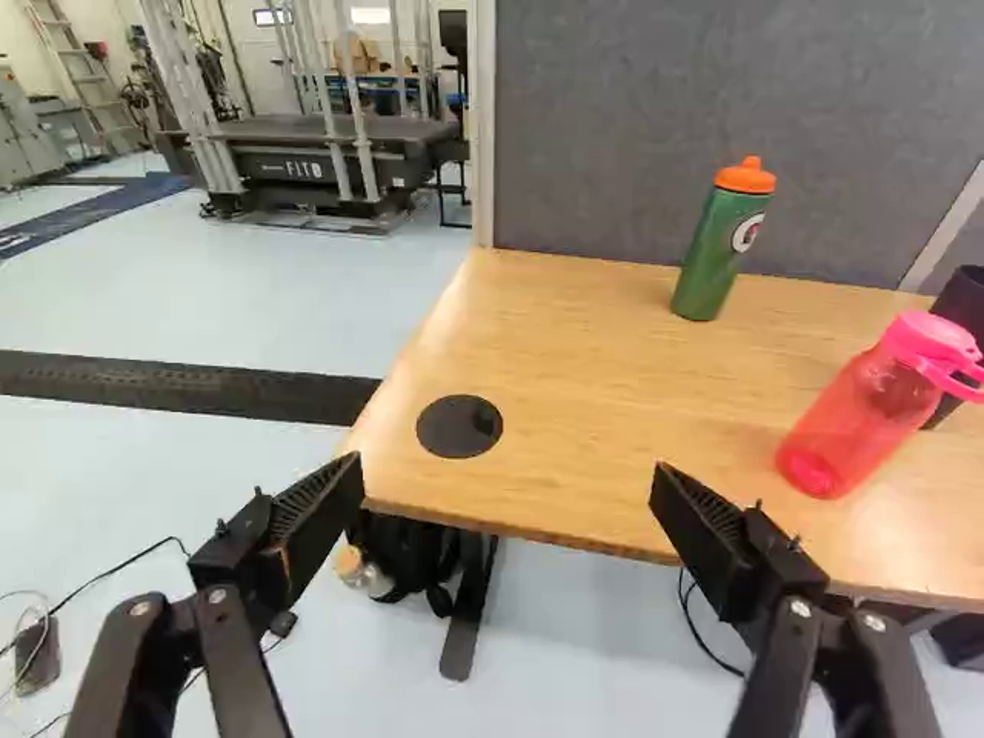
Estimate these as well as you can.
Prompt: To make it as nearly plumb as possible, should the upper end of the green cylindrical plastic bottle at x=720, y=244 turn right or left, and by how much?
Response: turn it right by 1°

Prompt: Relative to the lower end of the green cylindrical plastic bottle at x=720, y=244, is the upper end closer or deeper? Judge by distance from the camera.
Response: closer

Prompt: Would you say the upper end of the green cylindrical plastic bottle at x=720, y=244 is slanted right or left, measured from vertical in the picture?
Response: right

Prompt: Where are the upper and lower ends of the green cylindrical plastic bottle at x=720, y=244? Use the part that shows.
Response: x=754, y=157 and x=691, y=319

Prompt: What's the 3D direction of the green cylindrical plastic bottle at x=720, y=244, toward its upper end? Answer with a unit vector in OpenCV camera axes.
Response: x=0.00, y=-0.78, z=-0.62

